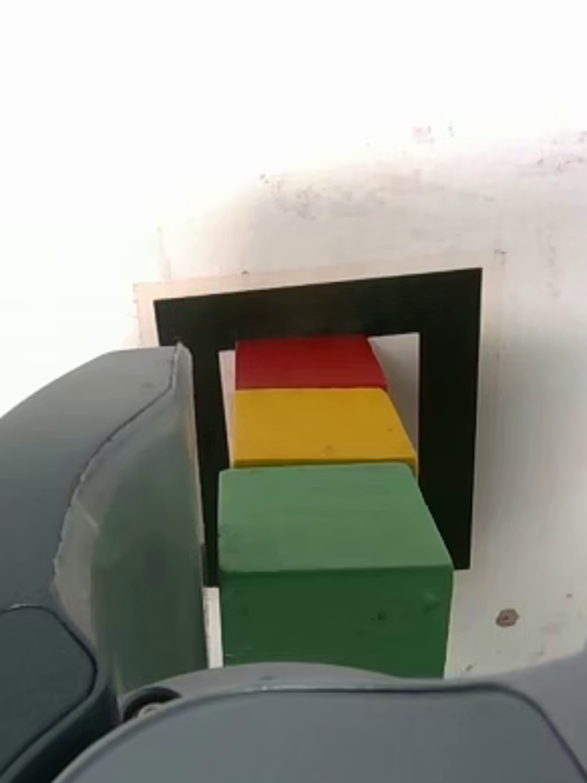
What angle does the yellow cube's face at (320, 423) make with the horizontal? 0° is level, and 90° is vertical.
89°
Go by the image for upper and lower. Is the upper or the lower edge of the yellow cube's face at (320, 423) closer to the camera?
Lower
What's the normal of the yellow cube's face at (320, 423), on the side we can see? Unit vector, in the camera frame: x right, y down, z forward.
(-0.01, -0.92, -0.39)
